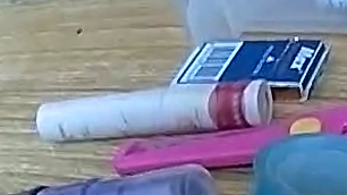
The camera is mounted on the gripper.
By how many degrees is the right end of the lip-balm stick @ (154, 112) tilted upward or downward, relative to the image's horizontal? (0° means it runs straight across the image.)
5° upward
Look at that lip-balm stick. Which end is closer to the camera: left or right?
The right end
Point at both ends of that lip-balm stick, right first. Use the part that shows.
(272, 104) and (36, 124)
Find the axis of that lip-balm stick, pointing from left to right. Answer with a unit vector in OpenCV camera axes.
x=0.88, y=-0.07, z=-0.47
